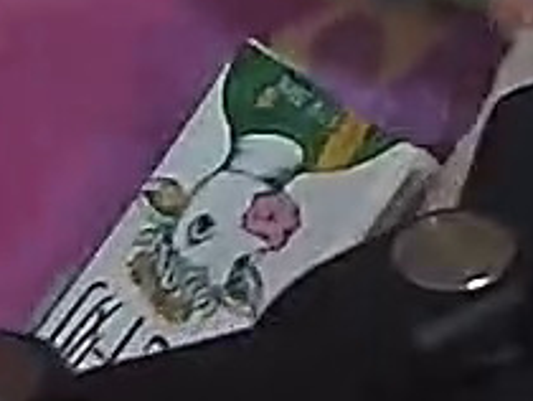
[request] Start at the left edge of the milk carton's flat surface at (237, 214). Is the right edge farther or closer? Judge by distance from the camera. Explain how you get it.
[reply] Normal (right, down, forward): x=-0.53, y=-0.43, z=-0.73
Result: Closer
